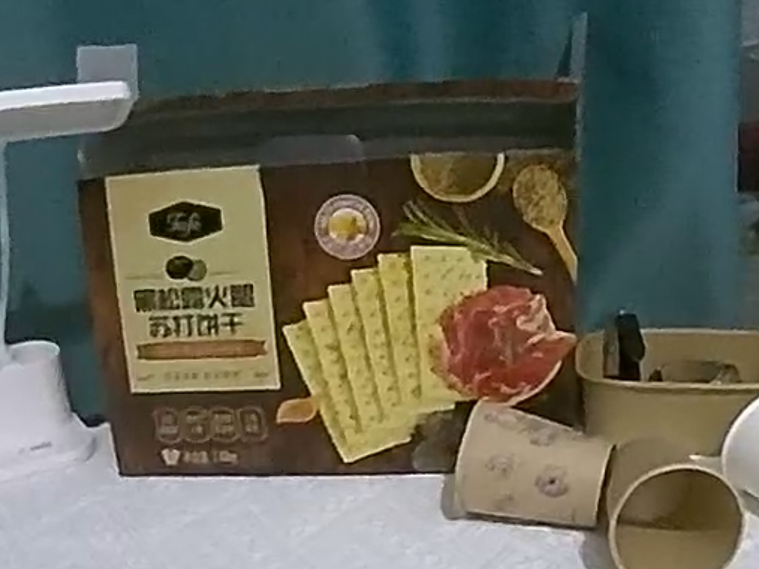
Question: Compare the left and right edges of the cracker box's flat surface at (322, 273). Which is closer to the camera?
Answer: The right edge

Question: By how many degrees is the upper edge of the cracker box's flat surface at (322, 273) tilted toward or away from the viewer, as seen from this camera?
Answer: 13° toward the viewer

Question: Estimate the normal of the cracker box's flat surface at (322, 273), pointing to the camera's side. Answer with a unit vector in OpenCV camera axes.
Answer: [-0.11, 0.24, -0.96]

